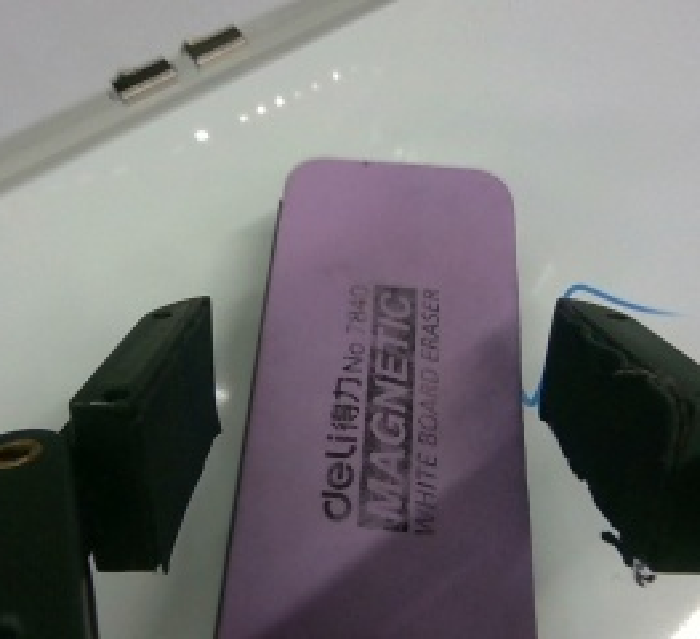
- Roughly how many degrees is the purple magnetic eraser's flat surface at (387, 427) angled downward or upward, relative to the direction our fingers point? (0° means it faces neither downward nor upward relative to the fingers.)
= 43° up
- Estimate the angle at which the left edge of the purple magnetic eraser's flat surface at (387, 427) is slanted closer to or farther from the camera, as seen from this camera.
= 7° closer
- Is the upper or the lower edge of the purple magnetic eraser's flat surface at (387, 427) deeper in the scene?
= upper
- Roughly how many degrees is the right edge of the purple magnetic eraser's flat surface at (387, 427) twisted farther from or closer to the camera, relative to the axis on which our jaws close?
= 1° farther
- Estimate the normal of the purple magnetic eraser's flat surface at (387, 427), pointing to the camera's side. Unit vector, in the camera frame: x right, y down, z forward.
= [0.05, -0.43, -0.90]
